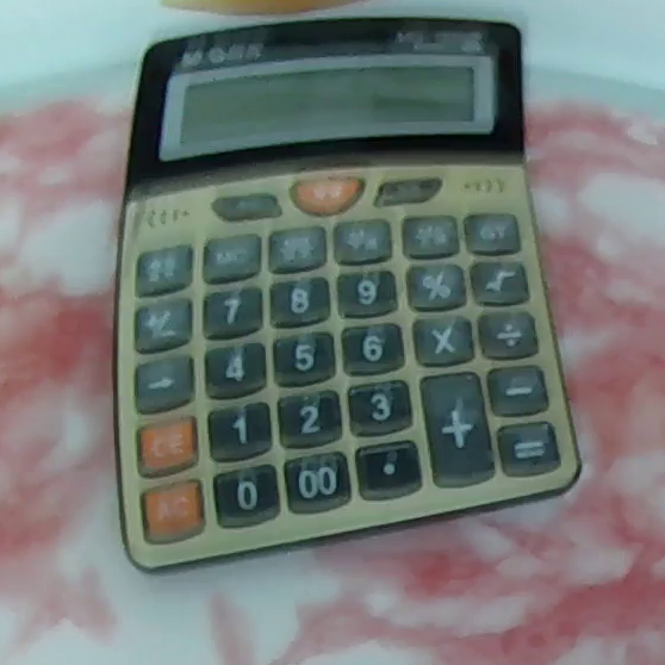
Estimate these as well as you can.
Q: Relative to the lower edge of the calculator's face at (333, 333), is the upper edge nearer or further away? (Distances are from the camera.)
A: further away
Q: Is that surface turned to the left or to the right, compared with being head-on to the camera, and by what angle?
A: 5 deg to the right
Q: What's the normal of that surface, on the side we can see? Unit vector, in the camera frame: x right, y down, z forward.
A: [0.08, -0.39, -0.92]
